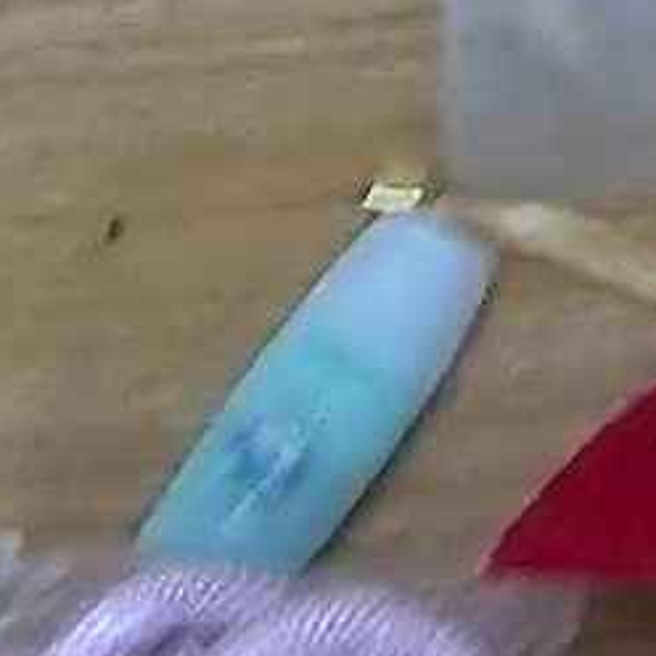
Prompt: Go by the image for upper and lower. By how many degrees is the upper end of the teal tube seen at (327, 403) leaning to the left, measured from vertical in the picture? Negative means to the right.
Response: -33

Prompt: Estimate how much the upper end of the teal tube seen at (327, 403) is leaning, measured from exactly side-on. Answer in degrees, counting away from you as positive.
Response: 23

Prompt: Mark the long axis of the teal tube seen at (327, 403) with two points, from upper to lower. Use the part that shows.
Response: (451, 209) and (198, 593)

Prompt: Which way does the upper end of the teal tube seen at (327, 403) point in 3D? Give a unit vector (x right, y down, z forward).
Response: (0.49, -0.76, 0.42)

